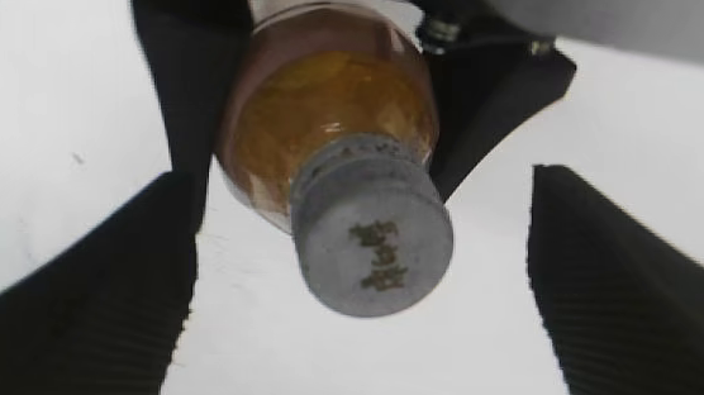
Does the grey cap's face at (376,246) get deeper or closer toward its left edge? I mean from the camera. closer
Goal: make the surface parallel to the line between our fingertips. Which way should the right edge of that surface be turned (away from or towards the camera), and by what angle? turn it 11° towards the camera
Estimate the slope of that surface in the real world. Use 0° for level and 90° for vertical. 1°
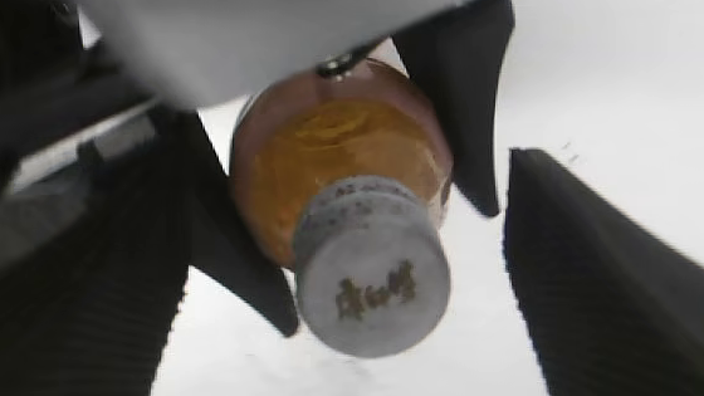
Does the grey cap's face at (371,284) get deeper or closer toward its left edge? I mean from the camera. closer
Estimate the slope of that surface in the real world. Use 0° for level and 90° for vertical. 0°
